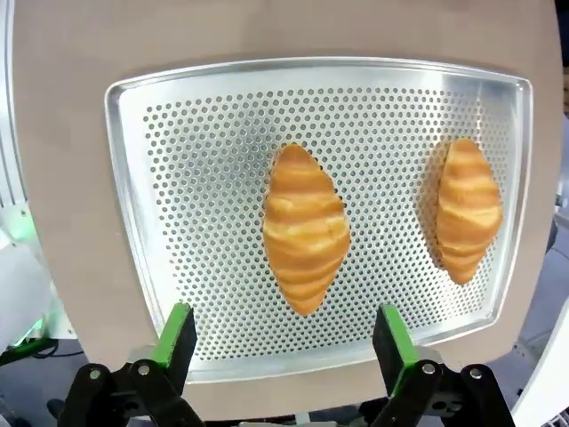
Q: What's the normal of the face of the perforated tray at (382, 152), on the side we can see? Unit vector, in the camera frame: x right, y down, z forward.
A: (0.11, 0.31, -0.94)
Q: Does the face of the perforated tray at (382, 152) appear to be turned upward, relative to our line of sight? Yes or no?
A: no
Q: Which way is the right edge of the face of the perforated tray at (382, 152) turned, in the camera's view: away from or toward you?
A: away
